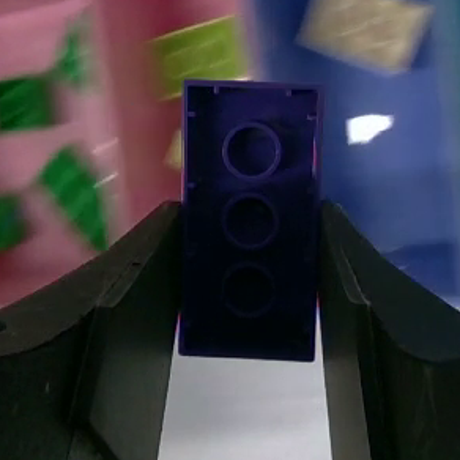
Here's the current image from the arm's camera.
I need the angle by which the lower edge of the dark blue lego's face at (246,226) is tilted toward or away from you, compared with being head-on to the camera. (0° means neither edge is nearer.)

away by 2°

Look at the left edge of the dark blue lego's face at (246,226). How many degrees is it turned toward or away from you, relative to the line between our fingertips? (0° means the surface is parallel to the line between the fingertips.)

toward by 1°

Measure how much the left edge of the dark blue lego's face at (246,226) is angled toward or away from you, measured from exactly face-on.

away by 2°

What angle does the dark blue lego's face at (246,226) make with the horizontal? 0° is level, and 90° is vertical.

23°

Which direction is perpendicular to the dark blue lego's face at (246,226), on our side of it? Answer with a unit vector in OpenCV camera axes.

[-0.06, 0.04, -1.00]

